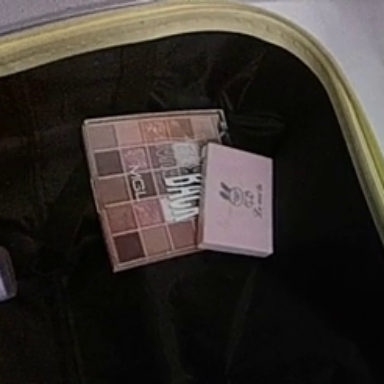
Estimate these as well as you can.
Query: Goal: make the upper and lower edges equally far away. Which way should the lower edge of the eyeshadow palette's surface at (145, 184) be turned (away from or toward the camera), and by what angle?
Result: turn it 27 deg away from the camera
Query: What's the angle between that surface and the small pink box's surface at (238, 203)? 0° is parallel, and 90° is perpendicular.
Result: 1 deg
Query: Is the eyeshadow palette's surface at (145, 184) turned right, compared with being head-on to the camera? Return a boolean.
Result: true
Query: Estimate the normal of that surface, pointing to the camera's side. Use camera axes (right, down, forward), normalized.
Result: (0.32, -0.42, -0.85)
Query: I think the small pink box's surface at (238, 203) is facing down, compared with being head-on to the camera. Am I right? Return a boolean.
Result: false
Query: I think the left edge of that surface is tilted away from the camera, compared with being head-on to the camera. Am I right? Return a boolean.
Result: false
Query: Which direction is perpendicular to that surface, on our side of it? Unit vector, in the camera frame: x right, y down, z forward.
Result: (0.31, -0.41, -0.86)
